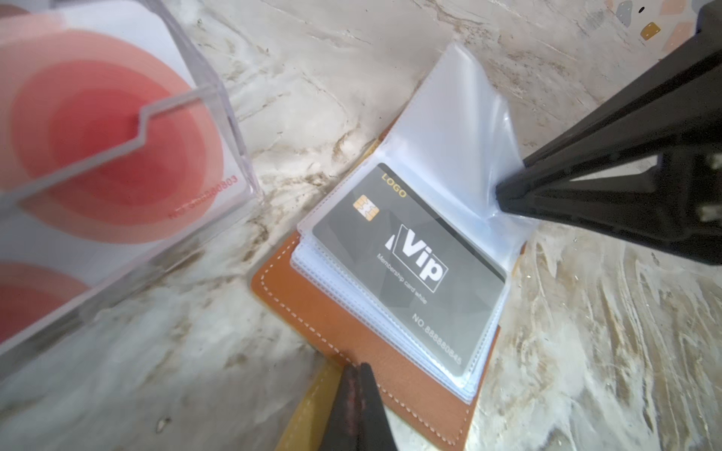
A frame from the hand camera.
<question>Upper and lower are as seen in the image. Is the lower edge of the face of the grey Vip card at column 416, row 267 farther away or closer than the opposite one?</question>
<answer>closer</answer>
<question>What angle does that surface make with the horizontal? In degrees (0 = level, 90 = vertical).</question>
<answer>3°</answer>
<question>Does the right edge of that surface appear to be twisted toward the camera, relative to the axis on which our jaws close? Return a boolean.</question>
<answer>false</answer>
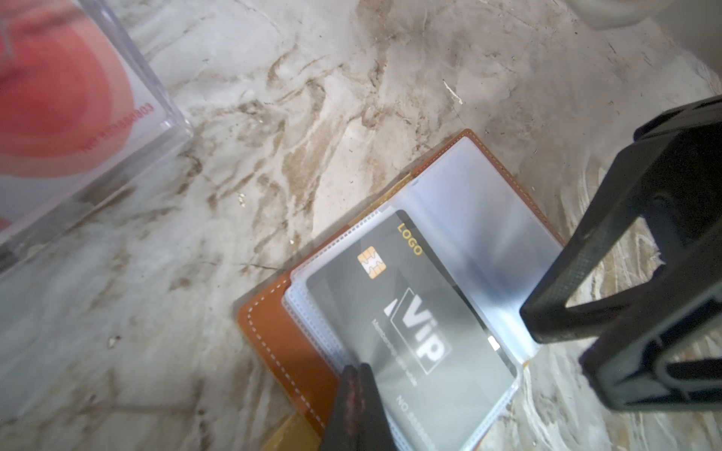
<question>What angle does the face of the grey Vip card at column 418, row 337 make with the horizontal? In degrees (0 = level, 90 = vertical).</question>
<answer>4°</answer>
